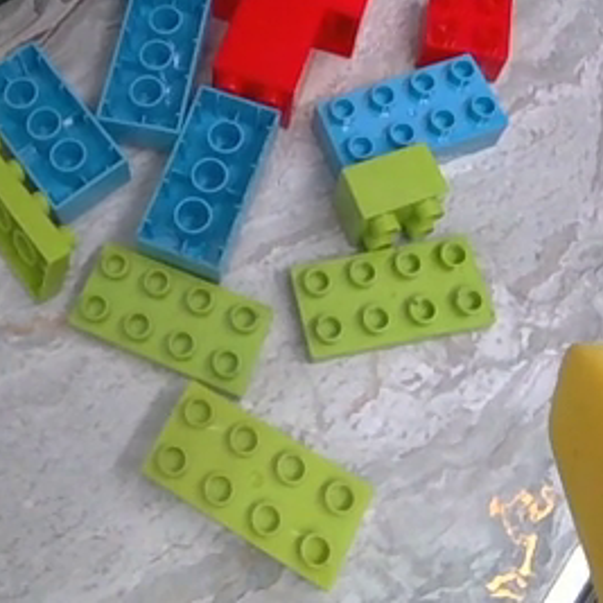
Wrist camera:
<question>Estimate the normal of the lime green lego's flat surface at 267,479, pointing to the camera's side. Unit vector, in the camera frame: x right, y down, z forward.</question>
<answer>(0.08, -0.25, -0.96)</answer>
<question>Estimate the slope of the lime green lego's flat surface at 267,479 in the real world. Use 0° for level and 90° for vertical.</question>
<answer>0 degrees</answer>
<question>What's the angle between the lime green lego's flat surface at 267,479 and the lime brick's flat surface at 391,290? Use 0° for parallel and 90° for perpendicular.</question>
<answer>1 degree</answer>
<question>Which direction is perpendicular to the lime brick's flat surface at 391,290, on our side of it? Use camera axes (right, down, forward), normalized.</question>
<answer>(0.06, -0.24, -0.97)</answer>
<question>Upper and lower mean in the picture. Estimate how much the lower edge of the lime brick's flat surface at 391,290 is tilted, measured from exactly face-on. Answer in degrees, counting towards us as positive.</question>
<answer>15</answer>
